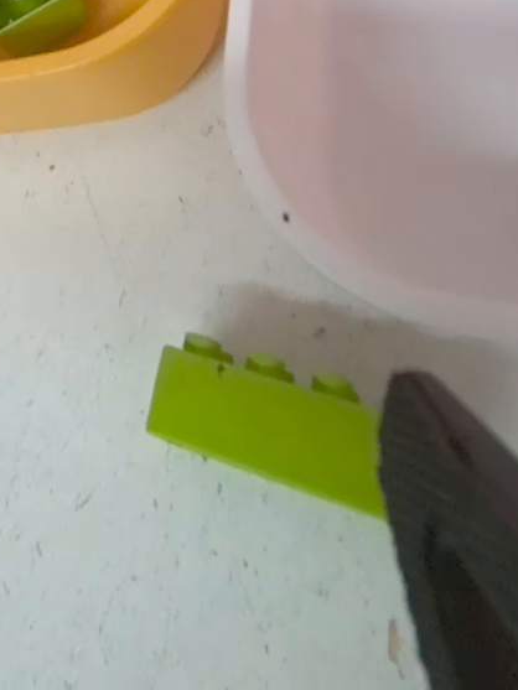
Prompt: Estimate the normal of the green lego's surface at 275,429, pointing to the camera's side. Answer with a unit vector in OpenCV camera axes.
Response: [-0.17, -0.14, -0.98]

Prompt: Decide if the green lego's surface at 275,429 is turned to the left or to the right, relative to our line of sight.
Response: Left

